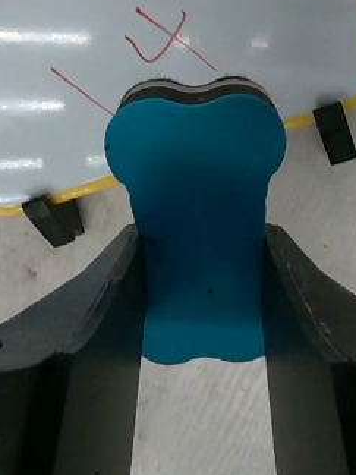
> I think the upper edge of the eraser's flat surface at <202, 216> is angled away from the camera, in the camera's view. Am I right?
no
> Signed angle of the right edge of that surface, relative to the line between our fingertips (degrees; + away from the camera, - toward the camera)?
1
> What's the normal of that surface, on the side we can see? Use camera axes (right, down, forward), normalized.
[-0.03, 0.46, -0.89]
